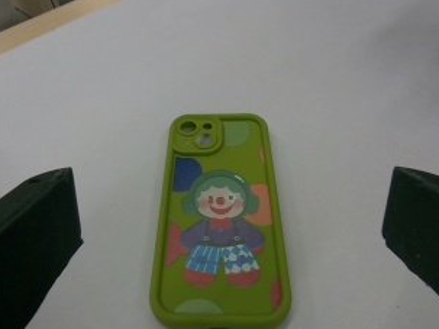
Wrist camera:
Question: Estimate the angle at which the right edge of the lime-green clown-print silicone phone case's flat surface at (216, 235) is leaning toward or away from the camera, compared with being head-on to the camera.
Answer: 0 degrees

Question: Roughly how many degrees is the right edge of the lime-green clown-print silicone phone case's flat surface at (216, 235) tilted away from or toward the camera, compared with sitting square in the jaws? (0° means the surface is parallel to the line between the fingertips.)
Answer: toward by 2 degrees

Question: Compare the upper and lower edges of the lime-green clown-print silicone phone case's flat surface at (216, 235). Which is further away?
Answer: upper

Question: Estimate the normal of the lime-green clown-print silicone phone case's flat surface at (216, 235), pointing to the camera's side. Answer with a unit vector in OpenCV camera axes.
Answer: (0.01, -0.61, -0.79)

